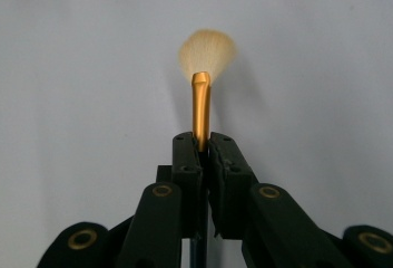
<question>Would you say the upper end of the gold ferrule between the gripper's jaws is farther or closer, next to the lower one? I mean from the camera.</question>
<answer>Closer.</answer>
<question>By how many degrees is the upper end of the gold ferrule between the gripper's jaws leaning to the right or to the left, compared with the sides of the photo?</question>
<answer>0 deg.</answer>
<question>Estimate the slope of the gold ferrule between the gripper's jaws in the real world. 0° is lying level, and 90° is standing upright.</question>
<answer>30 deg.</answer>
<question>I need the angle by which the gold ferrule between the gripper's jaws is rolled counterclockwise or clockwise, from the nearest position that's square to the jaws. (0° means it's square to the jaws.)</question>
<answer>CCW by 1 deg.</answer>
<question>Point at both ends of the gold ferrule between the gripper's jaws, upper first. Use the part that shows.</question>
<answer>(202,72) and (201,151)</answer>
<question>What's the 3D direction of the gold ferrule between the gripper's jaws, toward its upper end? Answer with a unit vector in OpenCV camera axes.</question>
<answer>(0.00, -0.97, -0.26)</answer>
